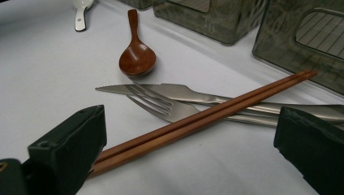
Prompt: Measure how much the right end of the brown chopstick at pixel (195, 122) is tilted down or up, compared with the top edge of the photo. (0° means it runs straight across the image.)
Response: Up by 23°.

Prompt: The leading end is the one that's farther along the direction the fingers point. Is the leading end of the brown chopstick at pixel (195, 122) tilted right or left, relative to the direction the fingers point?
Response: Right.

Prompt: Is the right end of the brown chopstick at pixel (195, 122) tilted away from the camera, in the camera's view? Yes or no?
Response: Yes.

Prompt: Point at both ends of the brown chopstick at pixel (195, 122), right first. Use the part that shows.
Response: (314, 70) and (86, 168)

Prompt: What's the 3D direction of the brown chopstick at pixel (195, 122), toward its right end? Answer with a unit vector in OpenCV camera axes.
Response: [0.92, -0.36, 0.17]

